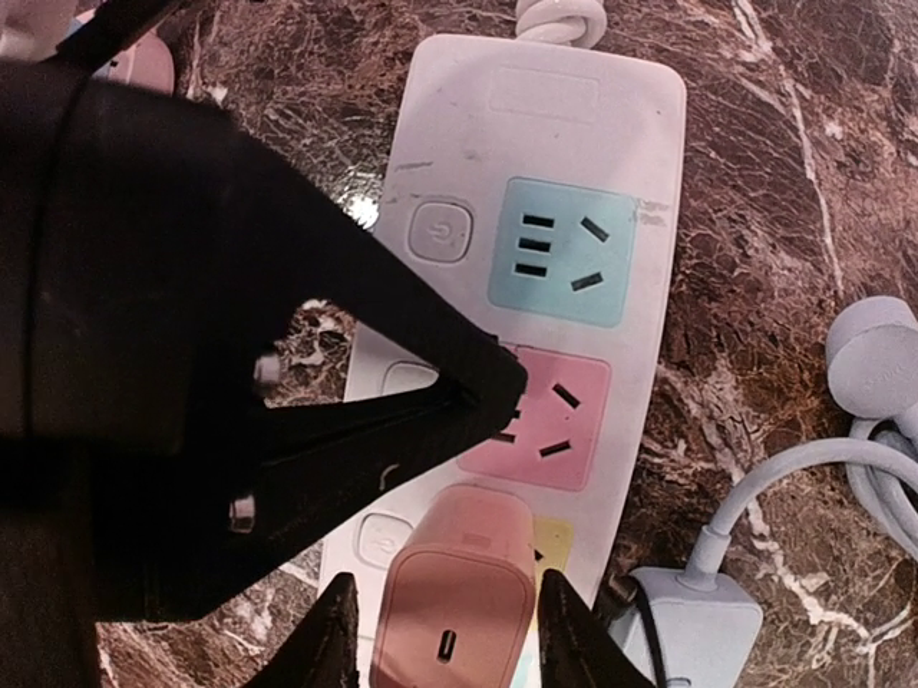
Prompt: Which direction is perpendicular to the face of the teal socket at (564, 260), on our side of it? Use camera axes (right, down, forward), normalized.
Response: x=-0.13, y=0.01, z=-0.99

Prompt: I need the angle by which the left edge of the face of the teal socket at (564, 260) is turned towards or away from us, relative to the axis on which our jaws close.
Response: 9 deg away

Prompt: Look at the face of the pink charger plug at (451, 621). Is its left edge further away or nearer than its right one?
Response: further away

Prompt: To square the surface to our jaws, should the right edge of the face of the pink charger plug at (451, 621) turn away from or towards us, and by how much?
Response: turn it 10 deg away from us

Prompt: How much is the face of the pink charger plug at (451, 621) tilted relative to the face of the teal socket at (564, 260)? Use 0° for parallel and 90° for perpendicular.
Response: 3 deg

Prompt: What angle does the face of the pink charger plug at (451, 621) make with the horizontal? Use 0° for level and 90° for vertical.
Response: 3 deg

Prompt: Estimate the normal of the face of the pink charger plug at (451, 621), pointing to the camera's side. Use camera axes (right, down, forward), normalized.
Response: x=-0.16, y=-0.04, z=-0.99

